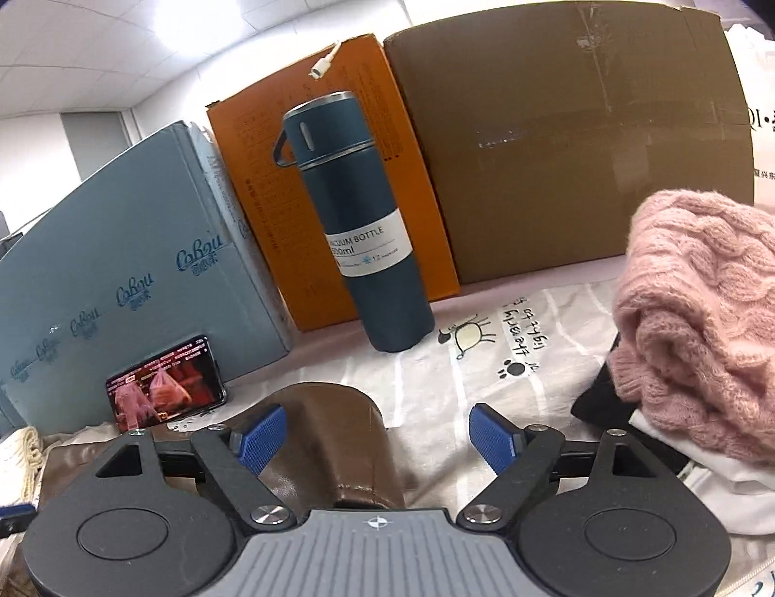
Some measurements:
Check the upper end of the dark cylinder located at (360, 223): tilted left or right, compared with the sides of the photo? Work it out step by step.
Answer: Ends: upper (310, 101); lower (409, 347)
Result: left
